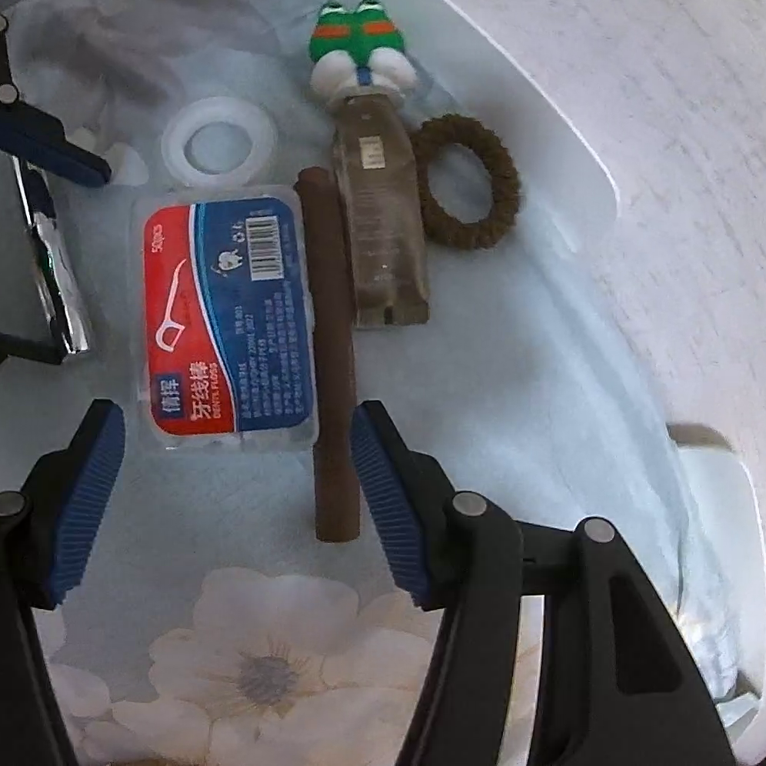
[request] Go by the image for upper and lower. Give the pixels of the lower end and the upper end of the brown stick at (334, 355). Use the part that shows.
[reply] (332, 542) and (324, 166)
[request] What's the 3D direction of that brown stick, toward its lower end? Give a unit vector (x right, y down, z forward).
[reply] (0.03, 1.00, 0.05)
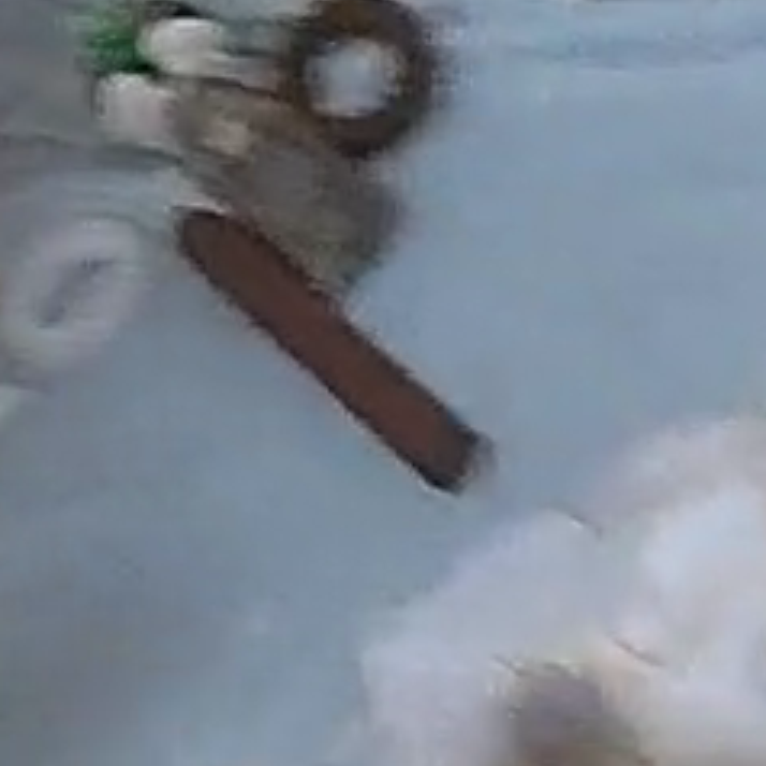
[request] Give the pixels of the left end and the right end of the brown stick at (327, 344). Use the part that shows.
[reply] (186, 211) and (471, 476)
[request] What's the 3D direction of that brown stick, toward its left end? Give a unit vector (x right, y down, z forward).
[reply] (-0.54, -0.49, 0.69)
